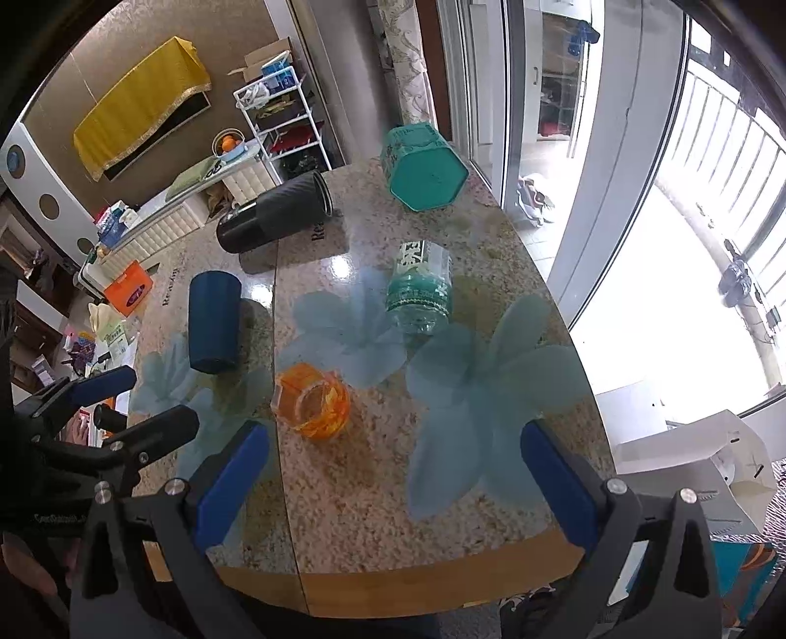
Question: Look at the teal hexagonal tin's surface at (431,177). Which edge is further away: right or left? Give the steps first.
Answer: Normal (right, down, forward): [0.19, 0.84, -0.52]
Result: Right.

